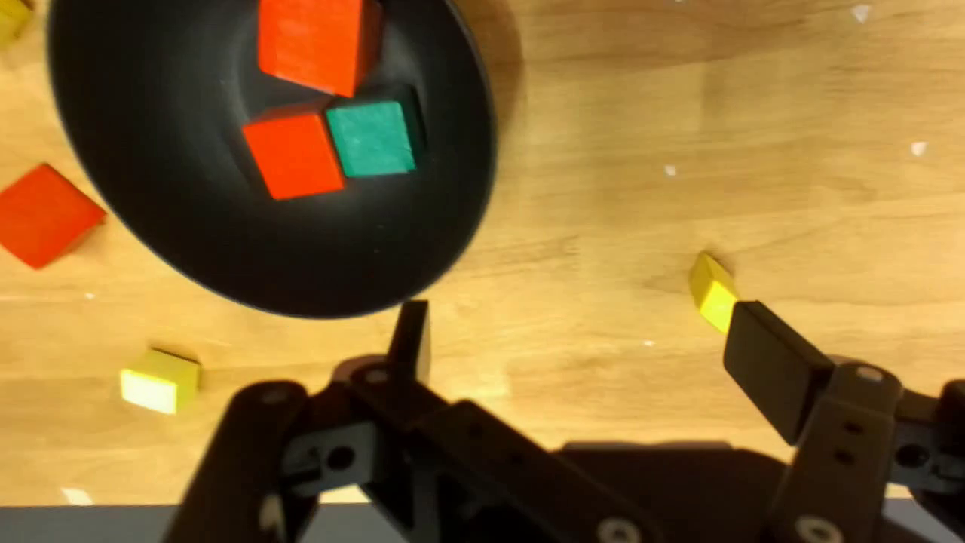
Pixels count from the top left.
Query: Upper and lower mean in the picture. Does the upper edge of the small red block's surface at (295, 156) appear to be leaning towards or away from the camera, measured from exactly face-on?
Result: Towards
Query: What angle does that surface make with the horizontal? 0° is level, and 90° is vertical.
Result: 5 deg
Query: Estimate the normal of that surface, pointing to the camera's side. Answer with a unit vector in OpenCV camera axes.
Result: x=-0.04, y=0.53, z=-0.85
